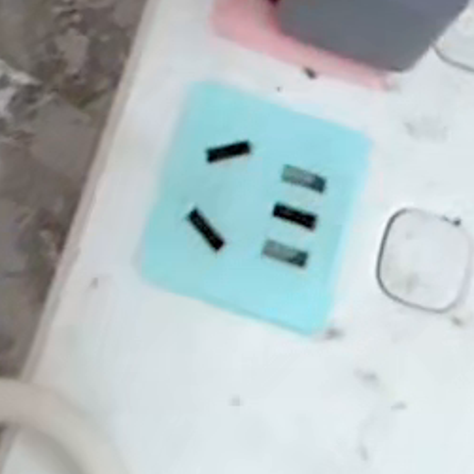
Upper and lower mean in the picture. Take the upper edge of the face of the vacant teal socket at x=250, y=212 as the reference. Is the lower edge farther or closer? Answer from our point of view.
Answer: closer
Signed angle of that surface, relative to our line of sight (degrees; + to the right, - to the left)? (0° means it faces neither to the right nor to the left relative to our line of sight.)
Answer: 5
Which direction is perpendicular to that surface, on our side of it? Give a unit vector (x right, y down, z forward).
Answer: [0.08, -0.16, -0.98]
